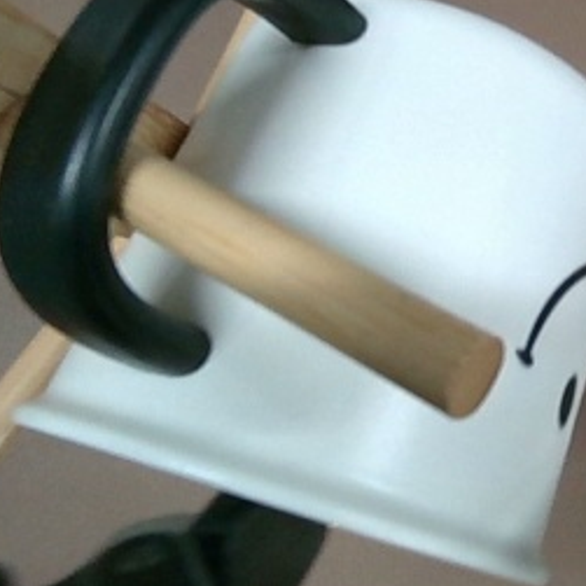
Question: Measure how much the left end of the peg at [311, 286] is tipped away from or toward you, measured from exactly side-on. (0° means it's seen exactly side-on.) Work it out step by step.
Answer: Ends: left [117, 175]; right [491, 388]
Axis, right to left (right, down, forward): [-0.72, -0.44, 0.54]
Result: away by 34°

